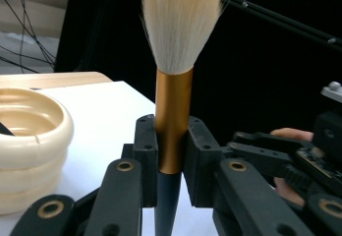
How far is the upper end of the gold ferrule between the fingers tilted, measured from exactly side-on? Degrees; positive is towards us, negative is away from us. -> 20
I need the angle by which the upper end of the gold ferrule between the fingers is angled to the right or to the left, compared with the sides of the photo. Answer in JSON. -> {"direction": "right", "degrees": 2}
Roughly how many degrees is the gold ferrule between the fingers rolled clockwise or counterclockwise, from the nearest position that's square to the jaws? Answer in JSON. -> {"direction": "none", "degrees": 0}
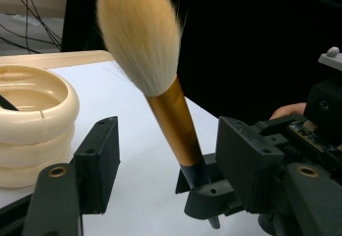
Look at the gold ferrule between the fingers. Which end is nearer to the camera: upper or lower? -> Upper.
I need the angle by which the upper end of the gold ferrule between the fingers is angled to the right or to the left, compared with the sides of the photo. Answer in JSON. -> {"direction": "left", "degrees": 21}
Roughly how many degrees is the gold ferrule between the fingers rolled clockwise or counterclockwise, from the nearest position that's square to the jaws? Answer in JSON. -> {"direction": "CCW", "degrees": 21}
